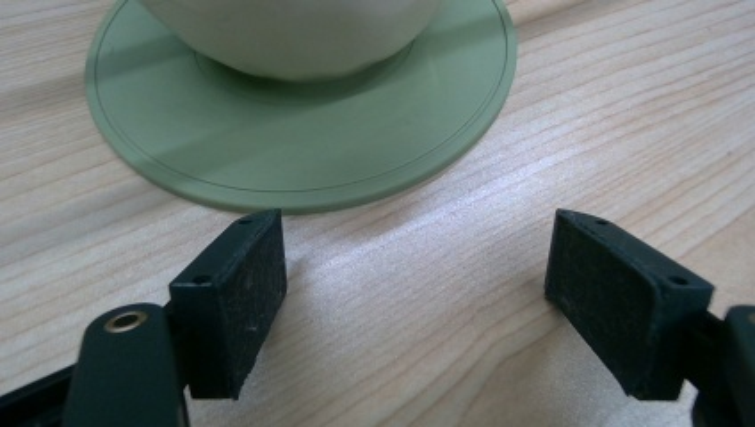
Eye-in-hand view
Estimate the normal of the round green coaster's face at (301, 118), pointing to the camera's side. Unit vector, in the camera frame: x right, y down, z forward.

x=-0.01, y=-0.47, z=-0.88

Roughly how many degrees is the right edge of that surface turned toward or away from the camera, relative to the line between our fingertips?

0°

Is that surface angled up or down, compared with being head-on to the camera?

Up

